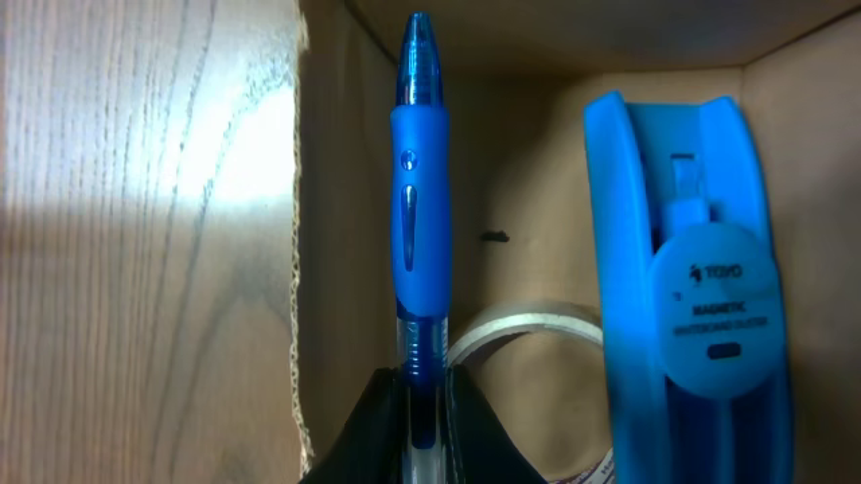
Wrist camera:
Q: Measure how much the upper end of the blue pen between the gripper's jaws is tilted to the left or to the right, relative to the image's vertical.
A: 0 degrees.
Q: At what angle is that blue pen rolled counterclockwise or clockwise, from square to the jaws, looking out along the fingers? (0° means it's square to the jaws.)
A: CCW by 1 degree.
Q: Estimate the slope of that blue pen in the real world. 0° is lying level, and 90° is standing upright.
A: 1 degree.
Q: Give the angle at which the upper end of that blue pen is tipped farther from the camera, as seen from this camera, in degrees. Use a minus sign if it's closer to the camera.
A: -7
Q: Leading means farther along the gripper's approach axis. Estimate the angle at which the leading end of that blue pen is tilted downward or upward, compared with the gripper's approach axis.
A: Up by 72 degrees.
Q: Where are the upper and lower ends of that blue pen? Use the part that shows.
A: (419, 12) and (422, 449)
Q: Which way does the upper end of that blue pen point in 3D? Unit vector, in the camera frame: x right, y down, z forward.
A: [0.00, -0.99, -0.12]
